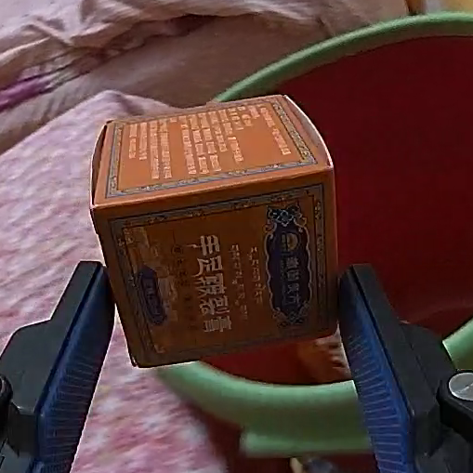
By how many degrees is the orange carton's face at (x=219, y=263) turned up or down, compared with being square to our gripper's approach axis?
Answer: 5° down
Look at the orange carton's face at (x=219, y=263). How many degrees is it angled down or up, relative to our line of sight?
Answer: 34° down
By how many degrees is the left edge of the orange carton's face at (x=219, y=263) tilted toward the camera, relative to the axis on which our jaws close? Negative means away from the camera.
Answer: 7
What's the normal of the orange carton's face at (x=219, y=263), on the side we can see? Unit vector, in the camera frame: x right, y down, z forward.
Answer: x=0.14, y=0.51, z=-0.85
